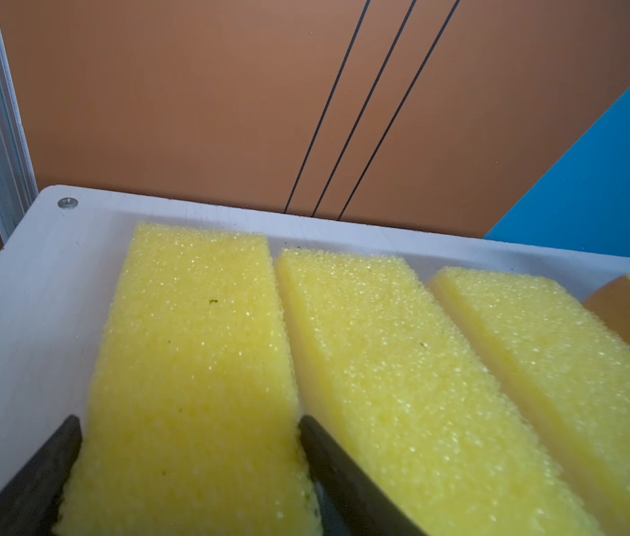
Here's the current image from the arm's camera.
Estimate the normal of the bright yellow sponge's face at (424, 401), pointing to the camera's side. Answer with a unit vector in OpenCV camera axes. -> x=0.37, y=-0.71, z=-0.61
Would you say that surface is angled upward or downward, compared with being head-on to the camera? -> Up
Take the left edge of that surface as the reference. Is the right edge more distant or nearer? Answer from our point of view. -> More distant
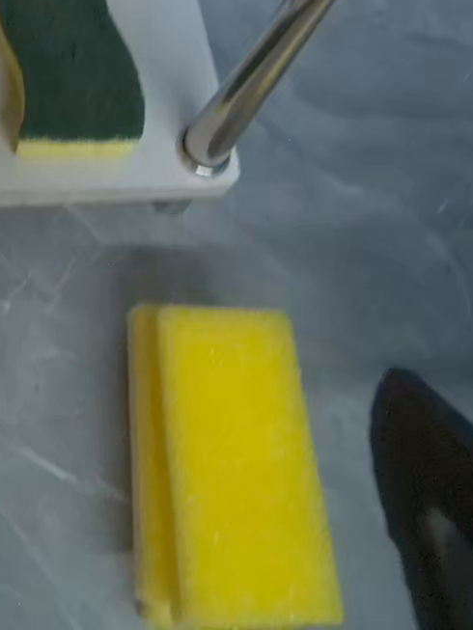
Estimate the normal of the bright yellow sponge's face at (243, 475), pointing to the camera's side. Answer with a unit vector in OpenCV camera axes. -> x=0.40, y=-0.23, z=-0.88
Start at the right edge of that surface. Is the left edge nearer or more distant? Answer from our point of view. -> Nearer
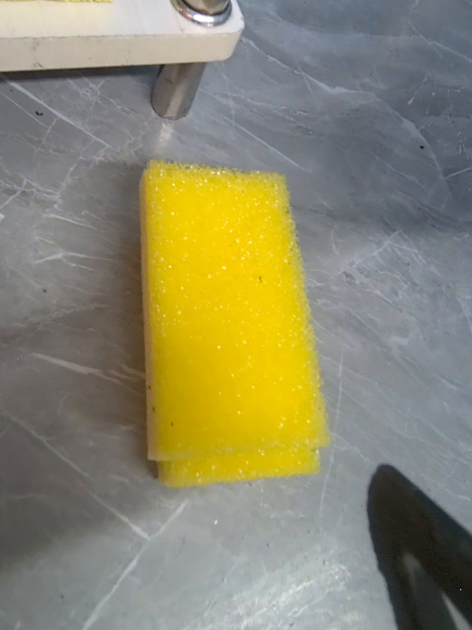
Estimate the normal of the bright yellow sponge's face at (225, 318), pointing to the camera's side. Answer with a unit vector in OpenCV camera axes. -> x=0.38, y=-0.26, z=-0.89
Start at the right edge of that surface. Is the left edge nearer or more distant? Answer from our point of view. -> Nearer
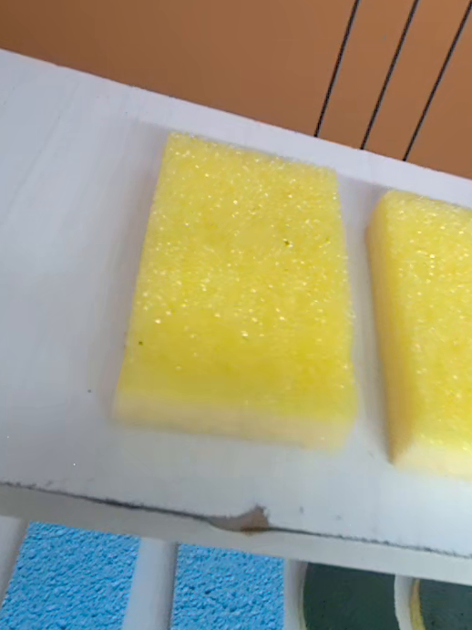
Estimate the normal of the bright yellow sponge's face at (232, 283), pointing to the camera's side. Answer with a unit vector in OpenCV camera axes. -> x=0.18, y=-0.67, z=-0.72
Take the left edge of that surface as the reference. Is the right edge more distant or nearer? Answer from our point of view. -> More distant
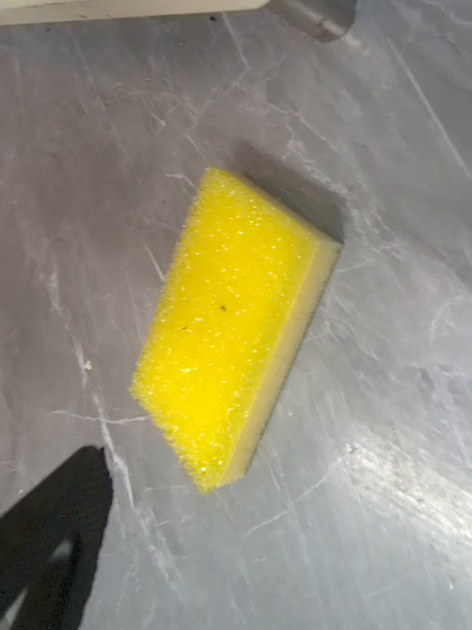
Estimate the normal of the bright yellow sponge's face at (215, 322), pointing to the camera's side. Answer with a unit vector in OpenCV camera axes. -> x=-0.72, y=0.08, z=-0.69
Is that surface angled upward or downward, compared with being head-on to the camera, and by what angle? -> Down by 7°
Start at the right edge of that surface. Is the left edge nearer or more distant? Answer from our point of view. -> More distant
